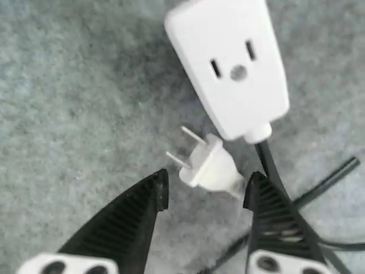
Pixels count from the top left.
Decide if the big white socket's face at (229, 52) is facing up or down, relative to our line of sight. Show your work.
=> Normal (right, down, forward): (0.01, 0.47, -0.88)
Result: Down.
